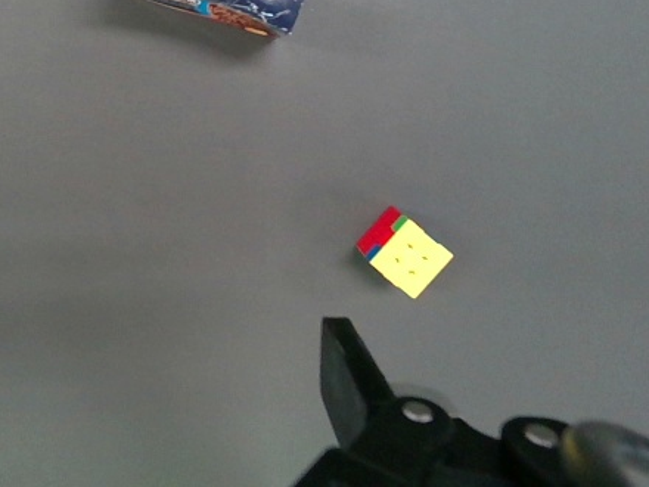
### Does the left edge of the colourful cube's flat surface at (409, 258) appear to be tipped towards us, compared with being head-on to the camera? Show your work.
Normal (right, down, forward): x=0.16, y=0.29, z=-0.94
Result: yes

